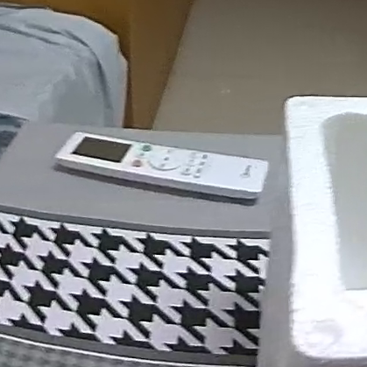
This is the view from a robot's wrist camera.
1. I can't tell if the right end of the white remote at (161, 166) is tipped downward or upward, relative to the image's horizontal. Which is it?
Downward
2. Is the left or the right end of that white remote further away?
The left end
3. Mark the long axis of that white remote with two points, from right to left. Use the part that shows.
(265, 183) and (57, 145)
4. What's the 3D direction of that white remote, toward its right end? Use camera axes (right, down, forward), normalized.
x=0.97, y=0.17, z=-0.17
